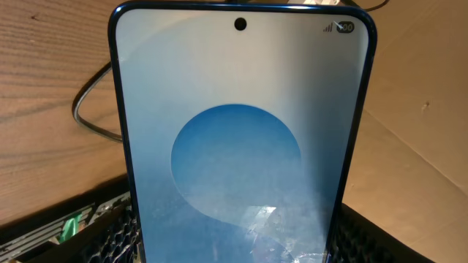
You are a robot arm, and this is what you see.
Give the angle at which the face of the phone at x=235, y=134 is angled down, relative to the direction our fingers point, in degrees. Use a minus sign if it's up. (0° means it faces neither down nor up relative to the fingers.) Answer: -7
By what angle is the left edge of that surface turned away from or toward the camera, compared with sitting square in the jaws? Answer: away by 2 degrees
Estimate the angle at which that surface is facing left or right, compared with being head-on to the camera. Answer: left by 3 degrees
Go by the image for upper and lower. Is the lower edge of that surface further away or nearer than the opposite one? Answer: further away
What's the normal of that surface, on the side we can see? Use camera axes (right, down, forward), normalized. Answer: [-0.05, 0.32, -0.94]
